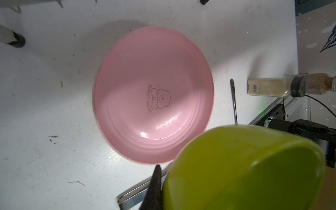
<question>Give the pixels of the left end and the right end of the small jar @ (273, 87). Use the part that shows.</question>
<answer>(247, 88) and (307, 86)</answer>
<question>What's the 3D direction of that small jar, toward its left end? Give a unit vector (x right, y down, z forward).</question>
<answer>(-0.51, -0.08, 0.86)</answer>
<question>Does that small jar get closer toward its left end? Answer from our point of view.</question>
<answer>no</answer>
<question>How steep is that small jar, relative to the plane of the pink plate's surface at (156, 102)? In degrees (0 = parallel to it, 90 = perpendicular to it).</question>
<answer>85°</answer>
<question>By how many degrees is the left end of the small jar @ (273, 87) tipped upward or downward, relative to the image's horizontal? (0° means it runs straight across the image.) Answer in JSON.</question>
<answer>{"direction": "down", "degrees": 2}</answer>
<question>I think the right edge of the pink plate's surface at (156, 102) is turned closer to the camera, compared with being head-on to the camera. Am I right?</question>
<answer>no</answer>
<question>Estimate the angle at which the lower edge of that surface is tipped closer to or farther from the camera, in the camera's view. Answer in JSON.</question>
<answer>{"direction": "farther", "degrees": 7}</answer>
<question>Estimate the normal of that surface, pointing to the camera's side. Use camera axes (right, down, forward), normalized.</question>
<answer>(0.44, 0.13, -0.89)</answer>
